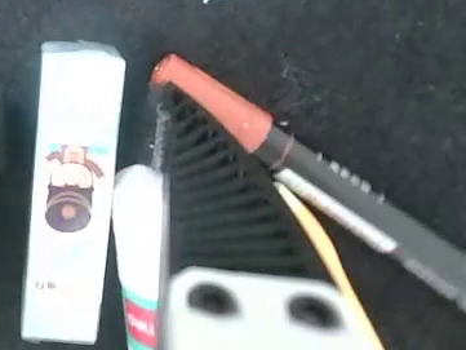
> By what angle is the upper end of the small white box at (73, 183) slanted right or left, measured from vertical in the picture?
6 degrees right
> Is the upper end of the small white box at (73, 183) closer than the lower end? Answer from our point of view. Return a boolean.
true
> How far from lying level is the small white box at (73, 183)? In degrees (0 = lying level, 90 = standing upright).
1 degree
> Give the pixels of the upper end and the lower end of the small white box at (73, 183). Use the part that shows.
(87, 42) and (57, 343)
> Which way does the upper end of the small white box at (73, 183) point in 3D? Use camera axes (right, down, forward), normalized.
[0.17, -0.92, -0.35]
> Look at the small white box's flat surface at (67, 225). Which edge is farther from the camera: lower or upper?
lower
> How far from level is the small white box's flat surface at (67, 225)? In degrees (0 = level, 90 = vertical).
2 degrees
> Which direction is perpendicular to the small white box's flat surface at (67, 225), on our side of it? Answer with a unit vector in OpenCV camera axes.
[0.27, 0.40, -0.88]
